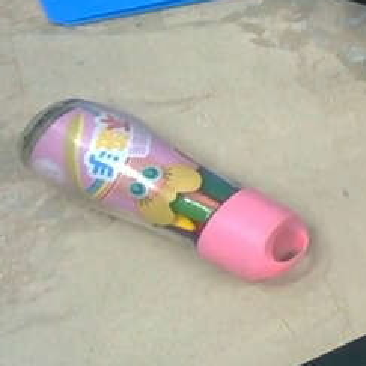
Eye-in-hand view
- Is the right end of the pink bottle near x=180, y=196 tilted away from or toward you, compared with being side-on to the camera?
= Toward
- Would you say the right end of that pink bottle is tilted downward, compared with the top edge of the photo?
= Yes
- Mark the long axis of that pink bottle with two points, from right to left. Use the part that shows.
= x=298, y=262 and x=36, y=117
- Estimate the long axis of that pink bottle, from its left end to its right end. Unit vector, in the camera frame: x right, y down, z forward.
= x=0.76, y=0.52, z=-0.38
